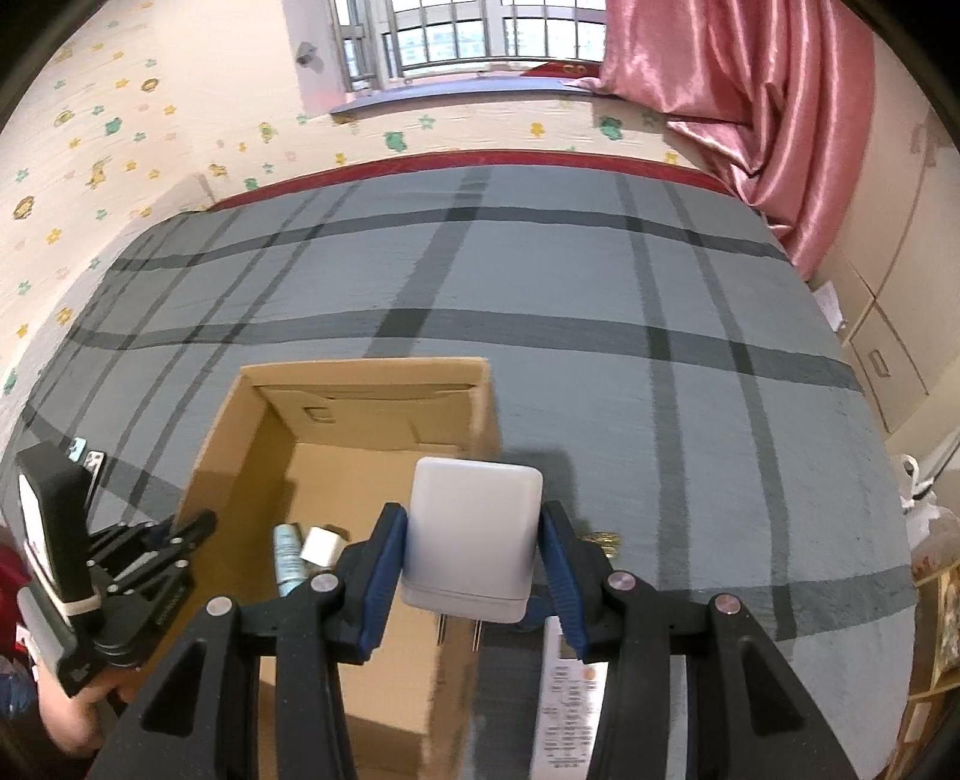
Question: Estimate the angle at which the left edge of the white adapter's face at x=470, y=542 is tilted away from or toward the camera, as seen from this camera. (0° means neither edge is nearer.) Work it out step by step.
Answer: Normal (right, down, forward): (-0.11, -0.34, -0.93)
Result: 8 deg away

